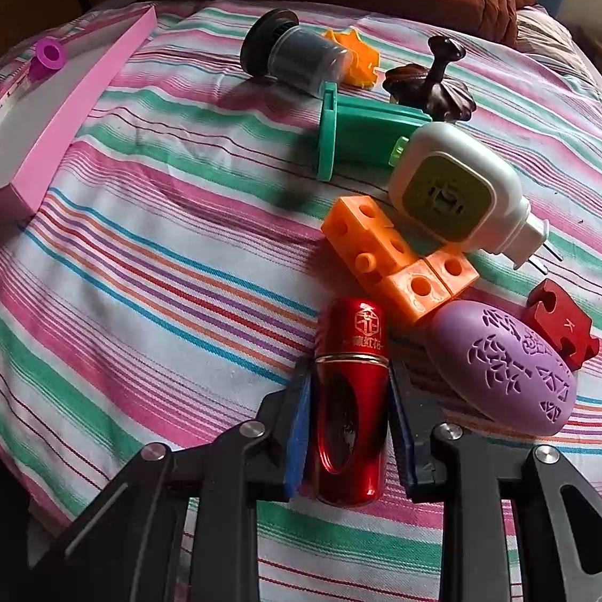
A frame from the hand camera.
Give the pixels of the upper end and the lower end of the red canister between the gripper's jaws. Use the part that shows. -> x=353, y=298 and x=347, y=506
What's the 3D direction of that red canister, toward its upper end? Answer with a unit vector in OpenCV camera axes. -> x=0.08, y=-0.95, z=0.32
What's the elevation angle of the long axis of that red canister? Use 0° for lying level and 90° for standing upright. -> 4°.
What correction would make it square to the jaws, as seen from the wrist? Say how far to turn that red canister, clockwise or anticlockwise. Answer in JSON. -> {"turn": "anticlockwise", "degrees": 2}
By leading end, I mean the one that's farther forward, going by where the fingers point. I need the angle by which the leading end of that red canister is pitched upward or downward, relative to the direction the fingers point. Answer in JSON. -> {"direction": "up", "degrees": 53}
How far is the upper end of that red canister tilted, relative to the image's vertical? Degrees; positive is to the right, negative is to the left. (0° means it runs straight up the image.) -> 2
